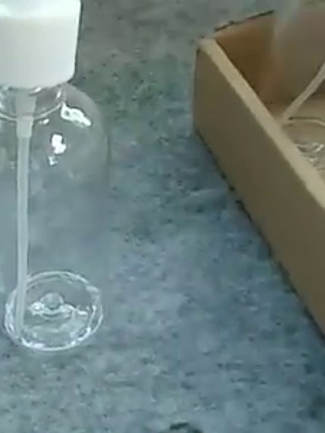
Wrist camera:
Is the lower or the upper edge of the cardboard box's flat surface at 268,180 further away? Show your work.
Normal (right, down, forward): [-0.94, 0.21, -0.27]
Result: Lower
